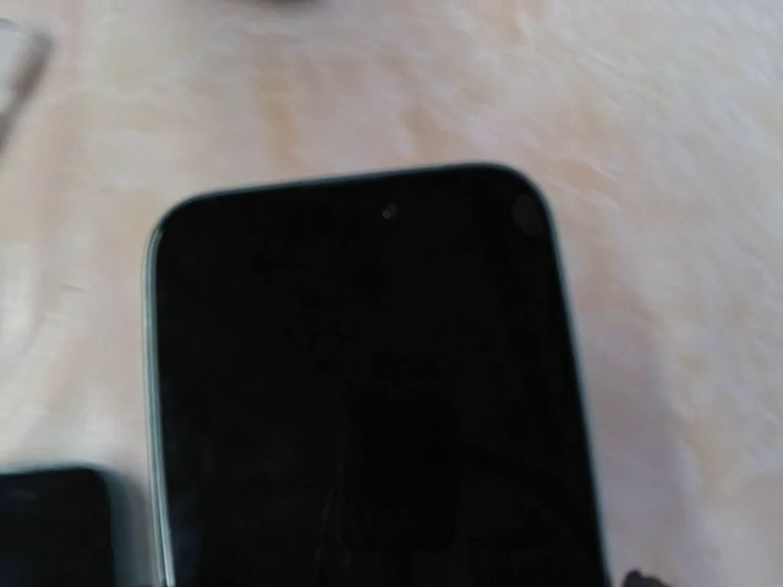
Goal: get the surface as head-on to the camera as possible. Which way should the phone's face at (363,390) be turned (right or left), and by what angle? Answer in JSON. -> {"turn": "right", "degrees": 2}
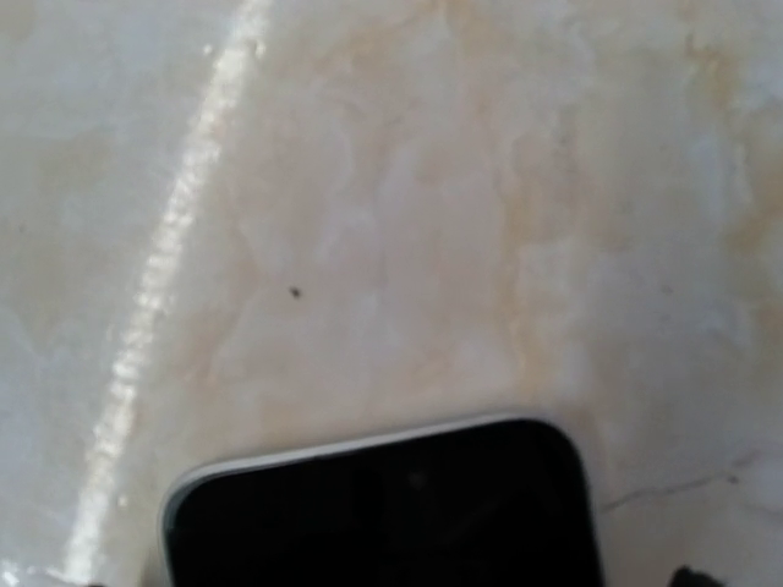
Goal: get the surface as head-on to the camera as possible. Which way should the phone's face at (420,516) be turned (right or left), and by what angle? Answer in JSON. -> {"turn": "left", "degrees": 5}
